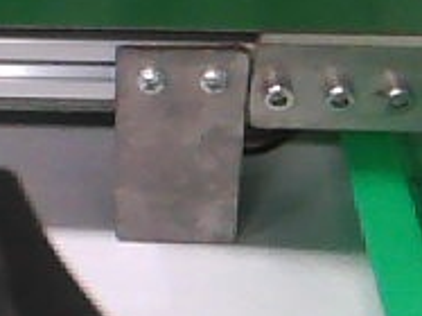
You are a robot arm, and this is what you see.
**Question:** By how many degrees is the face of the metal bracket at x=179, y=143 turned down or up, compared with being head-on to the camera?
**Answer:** down by 41°

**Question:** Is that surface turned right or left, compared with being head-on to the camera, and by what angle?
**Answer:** right by 3°

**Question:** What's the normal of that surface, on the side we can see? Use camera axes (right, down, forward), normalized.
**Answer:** x=0.06, y=0.67, z=-0.74

